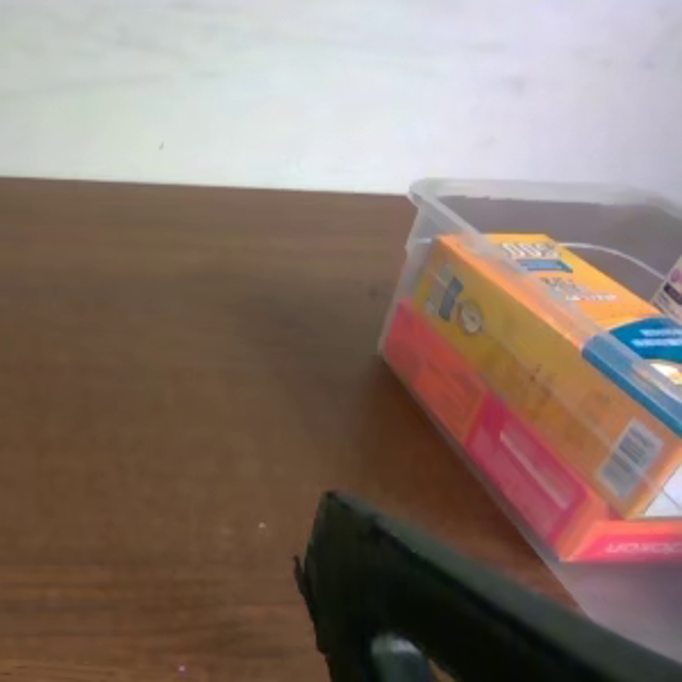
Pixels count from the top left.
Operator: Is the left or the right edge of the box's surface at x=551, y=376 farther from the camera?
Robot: left
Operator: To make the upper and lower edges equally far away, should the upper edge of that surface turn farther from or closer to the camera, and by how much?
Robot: turn it 5° farther from the camera
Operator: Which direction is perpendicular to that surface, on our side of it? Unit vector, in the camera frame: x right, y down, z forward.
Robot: x=-0.88, y=0.04, z=-0.48
